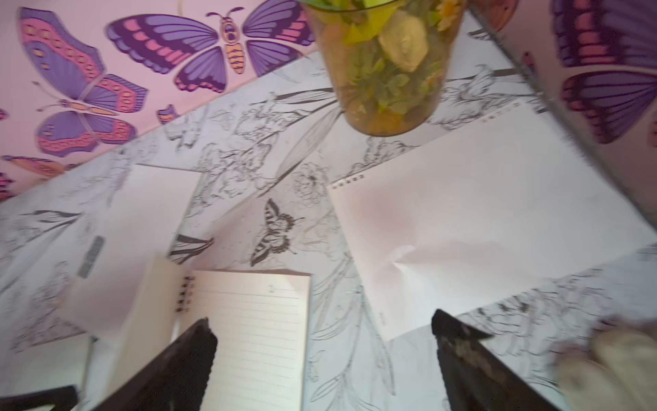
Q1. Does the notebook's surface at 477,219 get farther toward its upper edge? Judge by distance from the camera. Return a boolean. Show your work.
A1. Normal (right, down, forward): [-0.27, -0.35, -0.90]
Result: True

